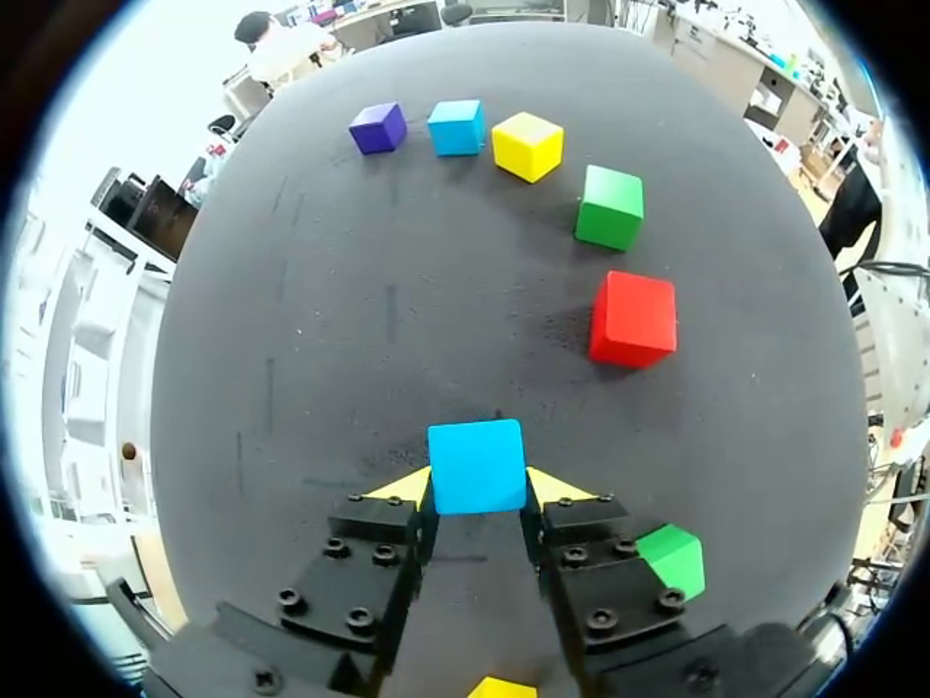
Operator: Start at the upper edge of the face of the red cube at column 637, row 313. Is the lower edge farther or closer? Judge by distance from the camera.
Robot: Closer.
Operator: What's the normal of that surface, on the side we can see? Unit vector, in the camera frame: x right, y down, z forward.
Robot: x=-0.18, y=-0.26, z=-0.95
